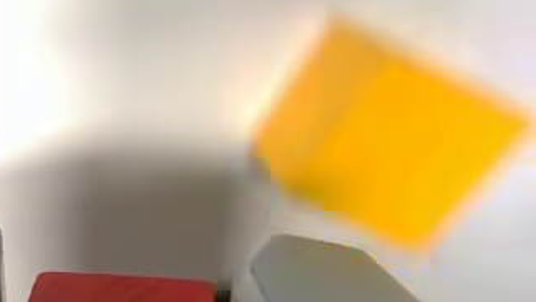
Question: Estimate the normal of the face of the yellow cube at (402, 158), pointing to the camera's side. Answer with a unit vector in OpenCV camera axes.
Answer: x=0.22, y=0.28, z=-0.93

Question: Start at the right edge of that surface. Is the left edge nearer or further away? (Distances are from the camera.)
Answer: Nearer

